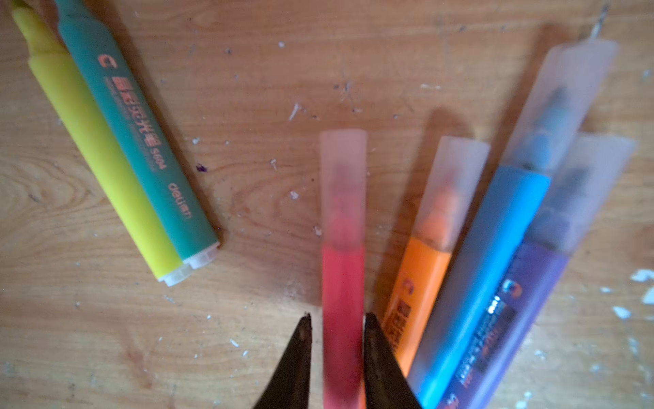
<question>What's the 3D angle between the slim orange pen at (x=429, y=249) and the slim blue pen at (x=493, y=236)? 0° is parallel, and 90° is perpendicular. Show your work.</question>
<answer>Ends: lower (x=392, y=367); upper (x=465, y=138)
Axis, upper to lower (right, down, forward): (-0.24, 0.95, 0.20)
Other ends: upper (x=587, y=40); lower (x=415, y=399)
Other axis, lower to upper: (0.30, -0.92, -0.25)
Result: 5 degrees</answer>
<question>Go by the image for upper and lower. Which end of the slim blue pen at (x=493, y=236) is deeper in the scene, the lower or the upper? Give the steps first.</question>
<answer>Ends: lower (x=415, y=399); upper (x=587, y=40)
Axis, upper to lower (right, down, forward): (-0.30, 0.92, 0.25)
Result: the lower end</answer>
